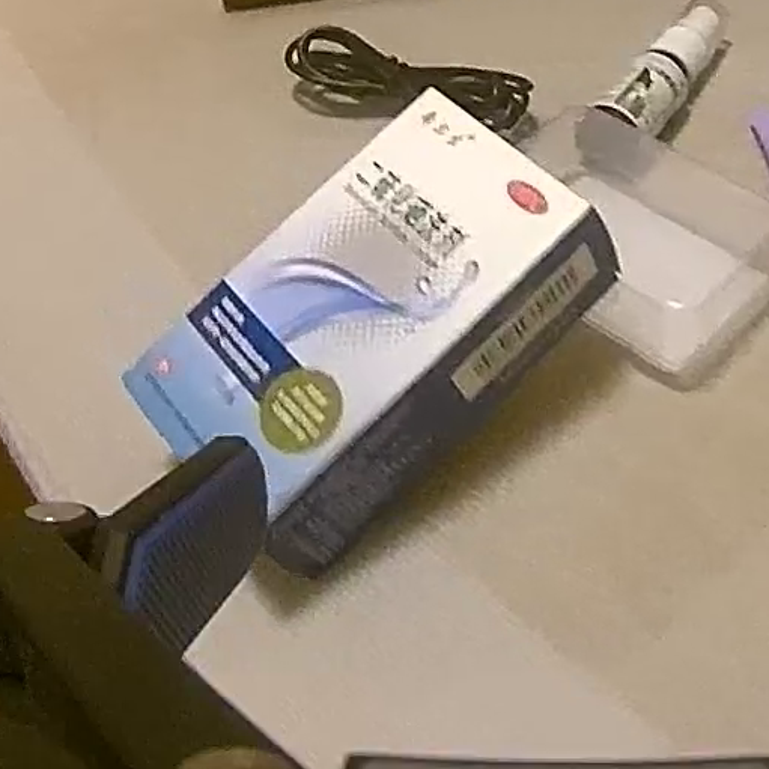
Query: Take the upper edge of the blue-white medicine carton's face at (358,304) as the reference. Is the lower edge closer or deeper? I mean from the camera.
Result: closer
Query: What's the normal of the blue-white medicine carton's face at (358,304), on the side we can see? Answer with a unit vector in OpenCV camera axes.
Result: (-0.34, -0.38, -0.86)
